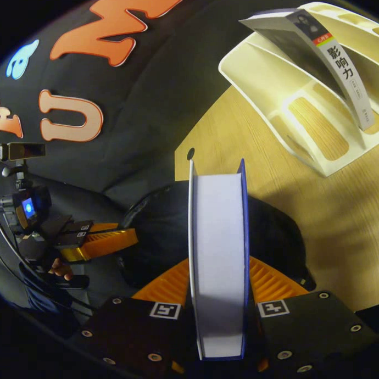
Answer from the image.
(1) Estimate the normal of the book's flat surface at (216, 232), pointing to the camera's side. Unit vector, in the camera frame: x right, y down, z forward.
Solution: (-0.17, -0.29, -0.94)
